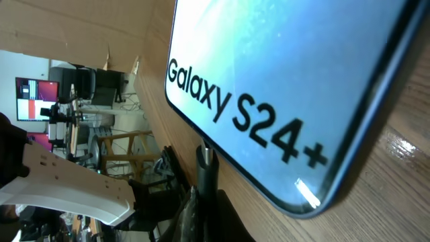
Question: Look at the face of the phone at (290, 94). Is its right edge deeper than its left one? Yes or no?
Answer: No.

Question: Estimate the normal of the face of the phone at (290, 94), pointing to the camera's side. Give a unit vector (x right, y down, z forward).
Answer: [-0.81, -0.03, -0.59]

